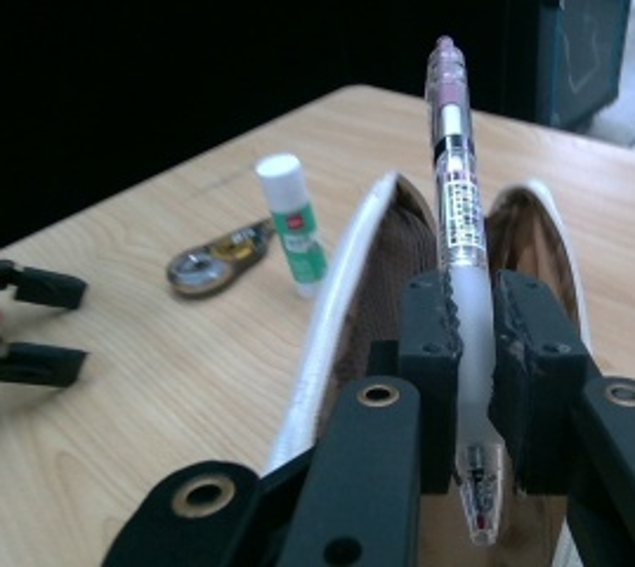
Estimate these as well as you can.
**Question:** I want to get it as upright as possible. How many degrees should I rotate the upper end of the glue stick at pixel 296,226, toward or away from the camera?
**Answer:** Turn it toward the camera by 2°

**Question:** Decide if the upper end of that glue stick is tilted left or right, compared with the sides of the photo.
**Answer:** Left

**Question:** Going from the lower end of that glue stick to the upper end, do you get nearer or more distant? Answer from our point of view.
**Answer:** Nearer

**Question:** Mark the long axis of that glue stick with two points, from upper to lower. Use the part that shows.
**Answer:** 276,154 and 316,295

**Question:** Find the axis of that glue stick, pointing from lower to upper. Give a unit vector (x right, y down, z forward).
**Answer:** (-0.21, -0.78, -0.59)

